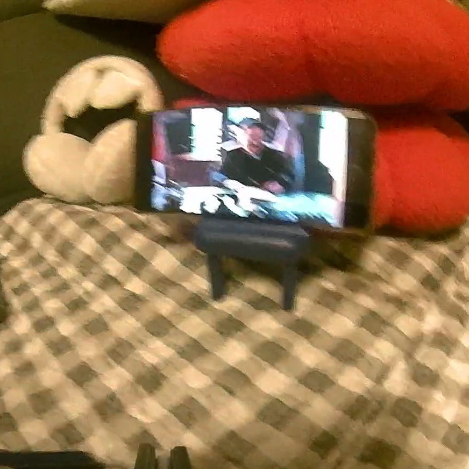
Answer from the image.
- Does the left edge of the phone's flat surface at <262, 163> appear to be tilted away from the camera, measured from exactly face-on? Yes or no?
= Yes
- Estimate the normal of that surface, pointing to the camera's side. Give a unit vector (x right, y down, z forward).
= (-0.28, 0.04, -0.96)
